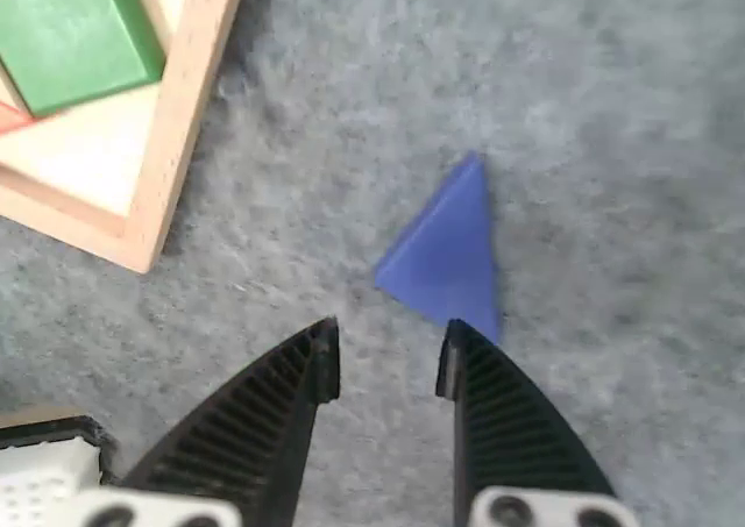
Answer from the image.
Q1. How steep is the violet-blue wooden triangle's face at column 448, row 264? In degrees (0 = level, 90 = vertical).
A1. 1°.

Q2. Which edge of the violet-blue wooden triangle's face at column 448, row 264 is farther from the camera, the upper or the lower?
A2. The lower edge.

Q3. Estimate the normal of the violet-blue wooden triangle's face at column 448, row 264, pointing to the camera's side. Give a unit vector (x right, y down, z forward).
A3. x=-0.07, y=0.52, z=-0.85

